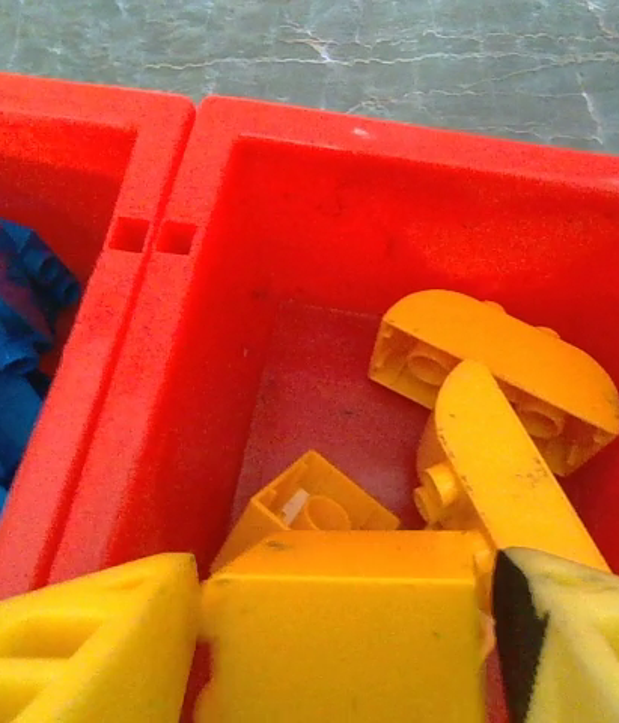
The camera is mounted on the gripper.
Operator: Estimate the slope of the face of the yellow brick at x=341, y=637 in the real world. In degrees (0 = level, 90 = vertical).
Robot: 13 degrees.
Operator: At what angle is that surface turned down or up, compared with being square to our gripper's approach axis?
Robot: 33 degrees up.
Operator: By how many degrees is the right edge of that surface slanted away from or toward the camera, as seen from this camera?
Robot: 6 degrees toward.
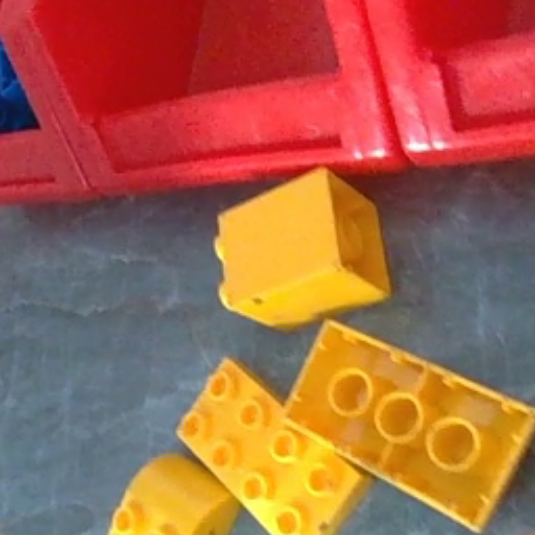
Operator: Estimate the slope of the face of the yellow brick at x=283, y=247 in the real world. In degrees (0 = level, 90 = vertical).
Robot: 1 degree.
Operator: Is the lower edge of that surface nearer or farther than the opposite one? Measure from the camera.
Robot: Nearer.
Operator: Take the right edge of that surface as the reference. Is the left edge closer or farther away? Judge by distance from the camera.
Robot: Farther away.
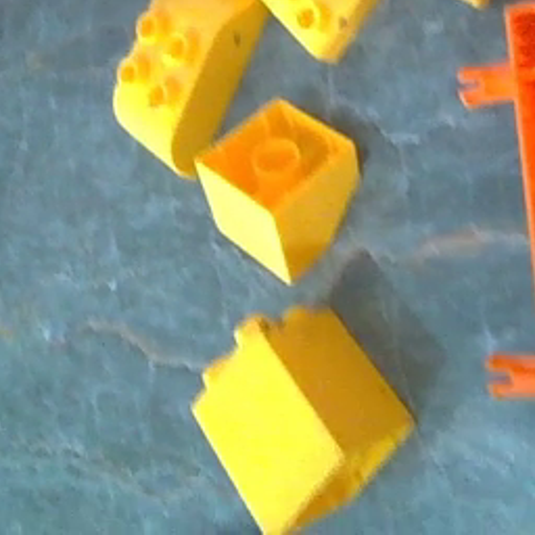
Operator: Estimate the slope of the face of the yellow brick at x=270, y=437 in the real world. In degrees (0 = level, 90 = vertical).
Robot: 1 degree.
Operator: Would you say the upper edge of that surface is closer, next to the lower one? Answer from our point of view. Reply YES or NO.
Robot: YES
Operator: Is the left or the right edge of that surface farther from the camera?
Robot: Left.
